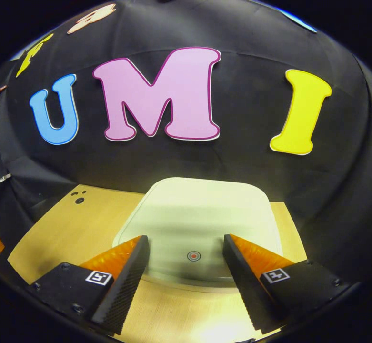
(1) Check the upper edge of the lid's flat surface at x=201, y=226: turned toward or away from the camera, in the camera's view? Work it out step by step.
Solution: Normal (right, down, forward): x=-0.04, y=-0.87, z=-0.49
Result: away from the camera
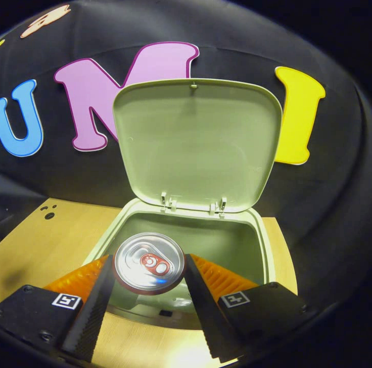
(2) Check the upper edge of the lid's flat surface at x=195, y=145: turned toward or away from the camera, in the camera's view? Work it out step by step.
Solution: Normal (right, down, forward): x=-0.15, y=0.58, z=-0.80
Result: toward the camera
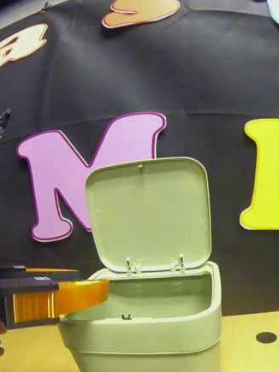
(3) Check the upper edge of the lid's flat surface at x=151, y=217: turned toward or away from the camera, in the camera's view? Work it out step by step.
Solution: Normal (right, down, forward): x=-0.26, y=0.10, z=-0.96
Result: toward the camera
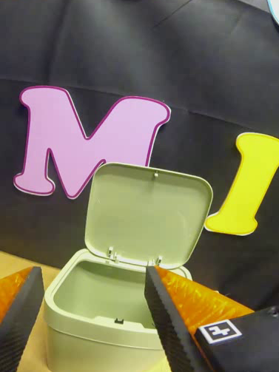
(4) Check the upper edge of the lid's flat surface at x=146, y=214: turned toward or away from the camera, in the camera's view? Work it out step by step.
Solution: Normal (right, down, forward): x=-0.10, y=0.28, z=-0.95
Result: toward the camera
